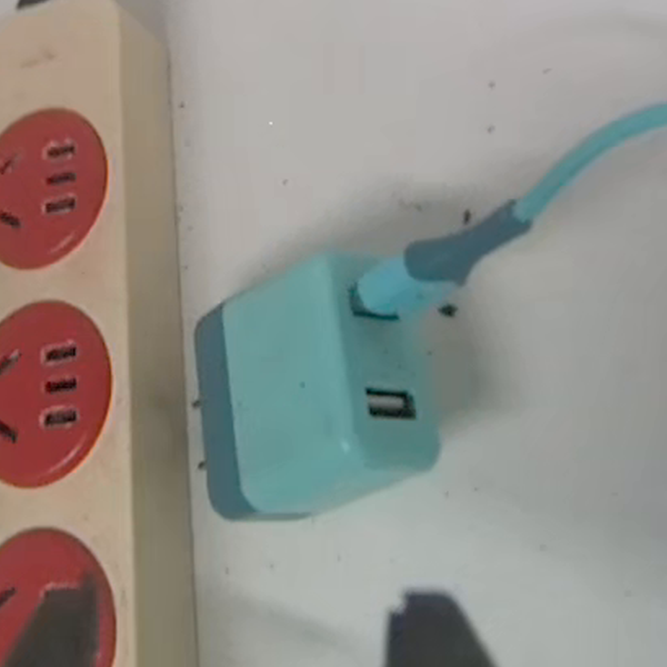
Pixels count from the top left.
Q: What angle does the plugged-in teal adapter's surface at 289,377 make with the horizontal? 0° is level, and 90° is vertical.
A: 21°
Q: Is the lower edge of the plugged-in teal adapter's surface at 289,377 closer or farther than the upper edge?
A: closer
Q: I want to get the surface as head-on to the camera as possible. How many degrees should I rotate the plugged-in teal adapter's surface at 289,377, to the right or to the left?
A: turn it 40° to the right
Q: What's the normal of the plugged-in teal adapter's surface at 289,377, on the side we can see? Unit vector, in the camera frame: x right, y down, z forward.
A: x=-0.61, y=-0.14, z=-0.78
